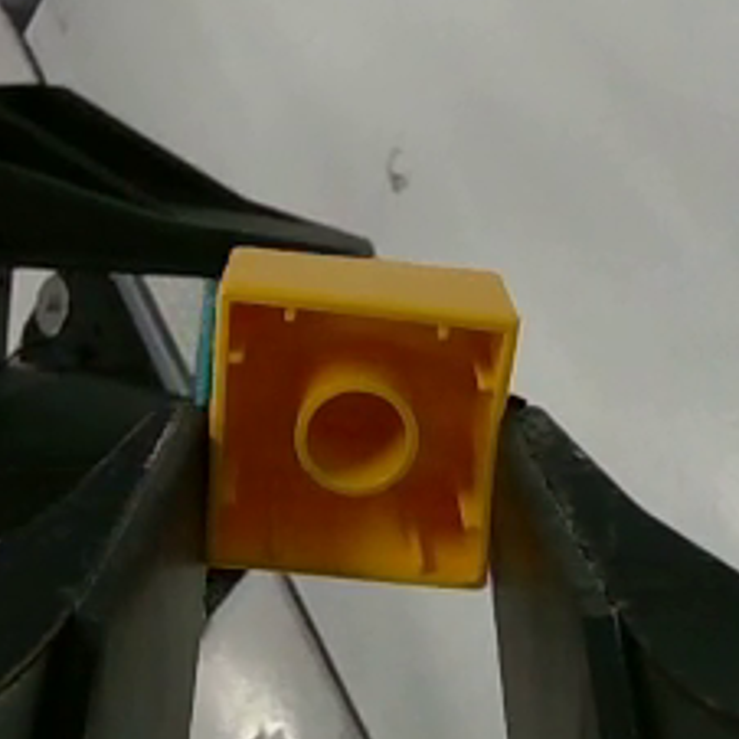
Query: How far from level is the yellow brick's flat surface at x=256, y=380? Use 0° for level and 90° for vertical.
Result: 53°
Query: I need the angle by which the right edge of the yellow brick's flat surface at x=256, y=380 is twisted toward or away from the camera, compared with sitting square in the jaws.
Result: Away from the camera by 4°
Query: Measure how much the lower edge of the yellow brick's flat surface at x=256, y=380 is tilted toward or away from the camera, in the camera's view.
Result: Away from the camera by 19°
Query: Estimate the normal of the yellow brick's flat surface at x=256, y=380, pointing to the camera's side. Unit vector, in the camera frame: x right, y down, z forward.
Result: [0.06, 0.33, -0.94]
